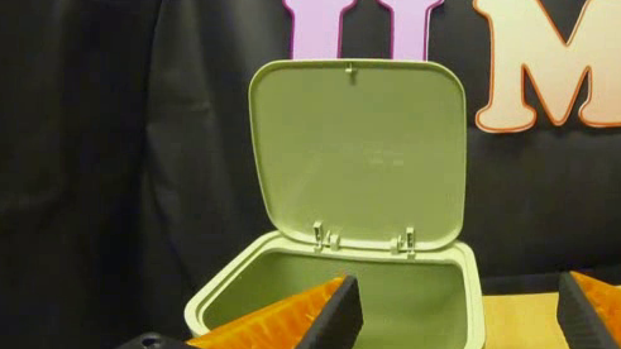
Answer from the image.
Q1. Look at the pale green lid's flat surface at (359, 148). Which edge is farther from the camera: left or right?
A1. Left.

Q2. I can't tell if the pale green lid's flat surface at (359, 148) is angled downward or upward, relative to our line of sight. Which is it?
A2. Down.

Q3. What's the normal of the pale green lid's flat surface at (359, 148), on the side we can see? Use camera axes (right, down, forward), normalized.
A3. x=-0.31, y=0.39, z=-0.86

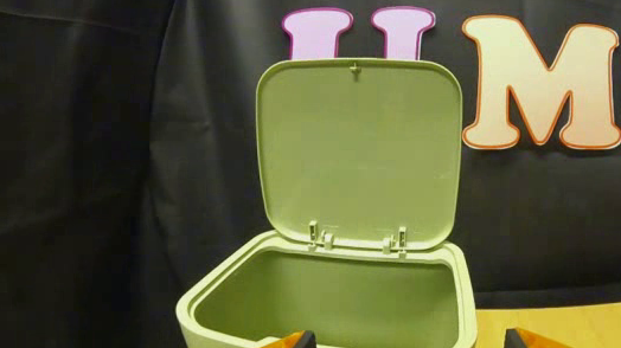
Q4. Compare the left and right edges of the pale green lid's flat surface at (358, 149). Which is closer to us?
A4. Right.

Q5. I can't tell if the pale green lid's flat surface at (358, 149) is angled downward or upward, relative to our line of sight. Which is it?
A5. Down.

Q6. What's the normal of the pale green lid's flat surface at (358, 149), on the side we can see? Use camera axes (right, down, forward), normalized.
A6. x=-0.30, y=0.31, z=-0.90

